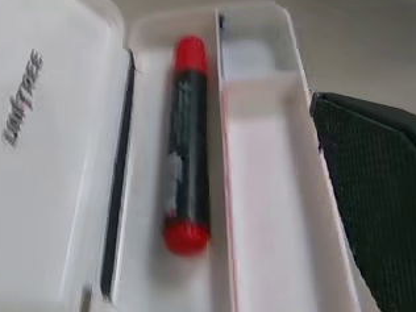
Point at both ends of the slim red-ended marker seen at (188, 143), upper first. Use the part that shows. (189, 36) and (186, 256)
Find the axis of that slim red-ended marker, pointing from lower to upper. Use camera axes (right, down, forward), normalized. [-0.01, -0.76, 0.65]
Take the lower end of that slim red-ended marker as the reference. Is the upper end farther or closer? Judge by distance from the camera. farther
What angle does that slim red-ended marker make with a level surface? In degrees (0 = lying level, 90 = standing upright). 0°
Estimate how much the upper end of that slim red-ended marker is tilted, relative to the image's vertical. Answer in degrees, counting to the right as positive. 1
